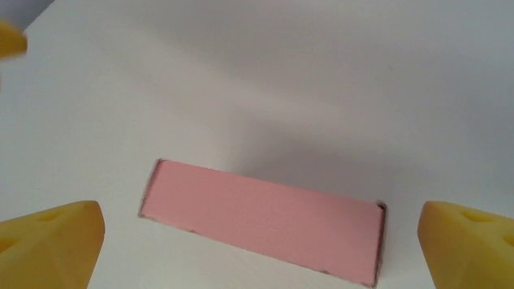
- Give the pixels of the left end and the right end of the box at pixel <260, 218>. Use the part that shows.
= <148, 183> and <381, 253>
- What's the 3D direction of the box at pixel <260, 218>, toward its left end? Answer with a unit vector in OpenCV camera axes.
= [-0.90, -0.18, 0.40]
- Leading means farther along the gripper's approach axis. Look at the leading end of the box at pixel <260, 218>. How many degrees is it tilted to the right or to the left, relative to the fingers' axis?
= 65 degrees to the left
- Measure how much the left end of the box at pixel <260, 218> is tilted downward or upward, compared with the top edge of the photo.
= 17 degrees upward
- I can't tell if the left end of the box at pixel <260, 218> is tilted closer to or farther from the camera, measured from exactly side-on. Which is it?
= Farther from the camera
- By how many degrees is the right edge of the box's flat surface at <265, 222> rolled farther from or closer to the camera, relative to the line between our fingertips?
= 18 degrees closer to the camera
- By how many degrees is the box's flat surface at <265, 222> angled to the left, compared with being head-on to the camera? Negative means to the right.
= 18
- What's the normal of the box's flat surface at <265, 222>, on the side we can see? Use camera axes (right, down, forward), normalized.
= [-0.32, -0.33, -0.89]
